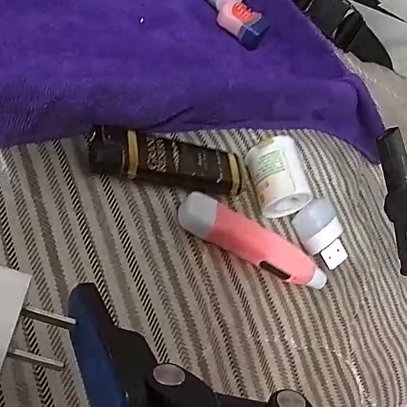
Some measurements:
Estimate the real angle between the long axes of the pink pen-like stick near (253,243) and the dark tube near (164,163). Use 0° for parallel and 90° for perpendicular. 19°
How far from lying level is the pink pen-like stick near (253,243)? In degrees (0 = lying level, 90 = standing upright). 1°
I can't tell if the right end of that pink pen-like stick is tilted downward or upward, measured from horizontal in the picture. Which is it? downward
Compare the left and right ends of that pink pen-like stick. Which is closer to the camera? the left end
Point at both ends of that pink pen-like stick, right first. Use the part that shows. (324,283) and (180,204)
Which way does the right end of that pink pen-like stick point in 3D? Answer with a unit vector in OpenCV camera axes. [0.84, 0.43, 0.33]
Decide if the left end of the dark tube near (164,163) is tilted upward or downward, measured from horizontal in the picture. upward
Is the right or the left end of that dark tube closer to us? the left end
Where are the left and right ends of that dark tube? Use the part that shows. (84,146) and (244,182)
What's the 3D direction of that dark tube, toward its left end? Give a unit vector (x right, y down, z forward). [-0.83, -0.16, -0.53]
